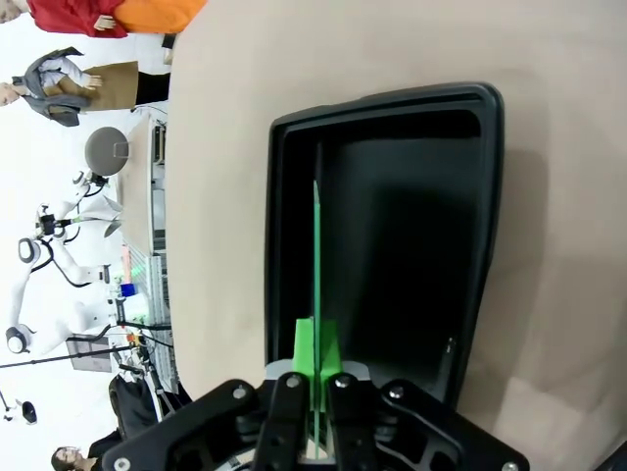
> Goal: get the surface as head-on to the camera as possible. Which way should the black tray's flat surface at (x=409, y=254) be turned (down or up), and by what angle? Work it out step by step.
Normal (right, down, forward): x=-0.80, y=0.06, z=-0.60
Result: turn it 7° up
